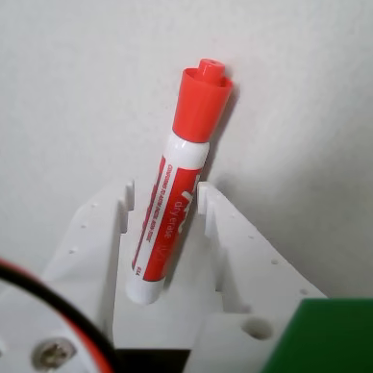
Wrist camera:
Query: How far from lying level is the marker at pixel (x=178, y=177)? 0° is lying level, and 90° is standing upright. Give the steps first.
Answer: Ends: upper (x=214, y=60); lower (x=139, y=303)
Axis, lower to upper (right, down, forward): (0.26, -0.78, -0.57)
Up: (-0.25, 0.49, -0.83)
Result: 1°
